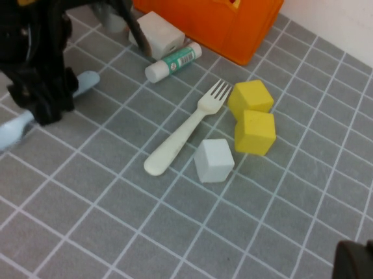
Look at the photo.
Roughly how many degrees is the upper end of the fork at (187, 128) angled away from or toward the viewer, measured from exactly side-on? 41 deg away
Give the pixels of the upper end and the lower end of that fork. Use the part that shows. (226, 84) and (148, 173)
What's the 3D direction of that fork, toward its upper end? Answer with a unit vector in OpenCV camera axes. [0.50, -0.59, 0.63]
